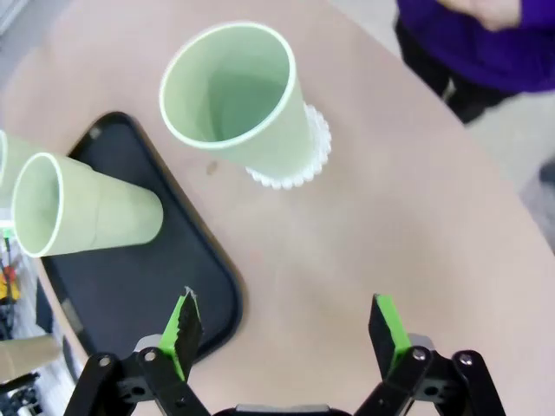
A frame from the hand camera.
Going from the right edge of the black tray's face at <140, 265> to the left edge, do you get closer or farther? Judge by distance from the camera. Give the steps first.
Normal (right, down, forward): (-0.25, -0.08, -0.97)
Result: Farther
